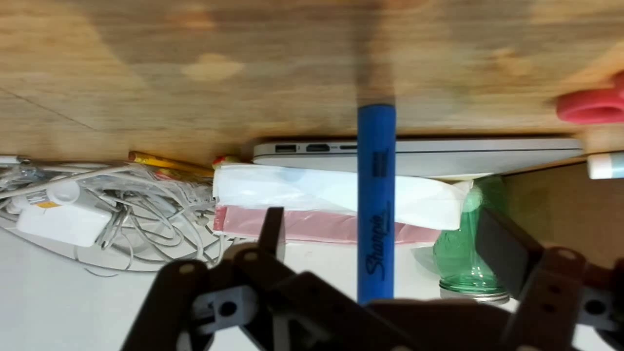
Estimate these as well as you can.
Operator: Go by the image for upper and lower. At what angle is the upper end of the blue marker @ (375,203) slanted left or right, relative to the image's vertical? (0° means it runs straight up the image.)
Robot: 1° right
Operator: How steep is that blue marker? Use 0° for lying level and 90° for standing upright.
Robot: 82°
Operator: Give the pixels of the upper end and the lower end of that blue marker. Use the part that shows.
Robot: (377,104) and (373,305)
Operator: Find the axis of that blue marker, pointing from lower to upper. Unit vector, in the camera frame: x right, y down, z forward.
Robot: (0.01, -1.00, -0.02)
